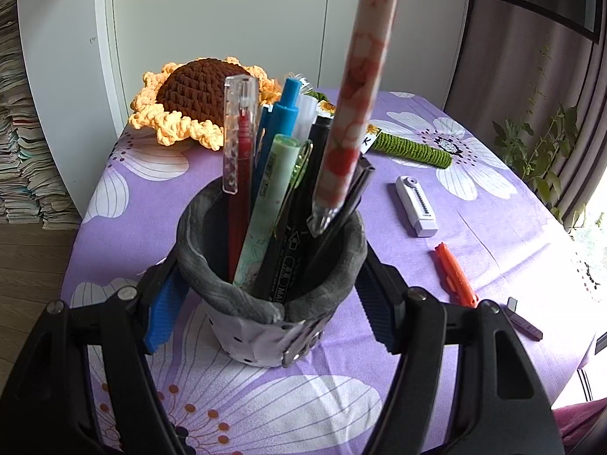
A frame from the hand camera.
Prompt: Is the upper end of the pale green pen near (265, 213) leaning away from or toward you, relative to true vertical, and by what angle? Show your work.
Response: Ends: upper (290, 137); lower (240, 289)
Axis, lower to upper (right, down, forward): x=0.33, y=-0.84, z=-0.44
Up: x=0.13, y=-0.66, z=-0.74
Result: 19 deg away from me

